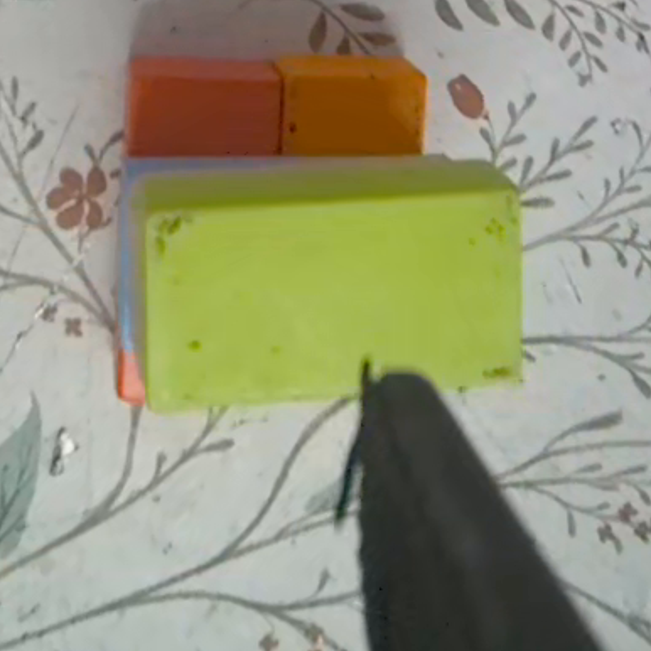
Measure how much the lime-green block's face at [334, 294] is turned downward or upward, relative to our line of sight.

25° down

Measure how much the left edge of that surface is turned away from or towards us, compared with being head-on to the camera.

14° towards

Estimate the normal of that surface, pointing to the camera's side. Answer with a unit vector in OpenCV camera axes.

[0.22, 0.43, -0.88]

